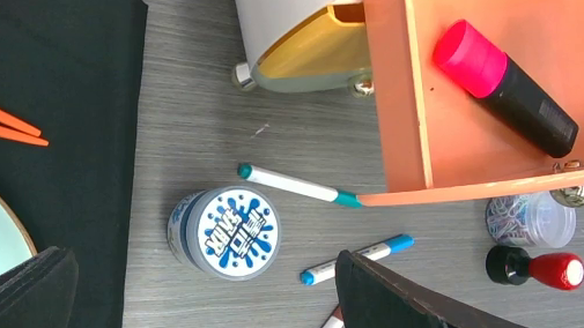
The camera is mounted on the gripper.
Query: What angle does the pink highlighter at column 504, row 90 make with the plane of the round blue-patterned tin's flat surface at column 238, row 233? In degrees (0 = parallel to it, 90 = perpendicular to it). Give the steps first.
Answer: Ends: right column 574, row 149; left column 440, row 36
Axis, left to right (right, down, forward): [0.76, 0.43, 0.49]
Other normal: [0.50, -0.11, -0.86]
Result: 5°
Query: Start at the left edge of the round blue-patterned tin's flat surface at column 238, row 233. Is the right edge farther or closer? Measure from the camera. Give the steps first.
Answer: Normal (right, down, forward): [0.50, -0.11, -0.86]
Result: farther
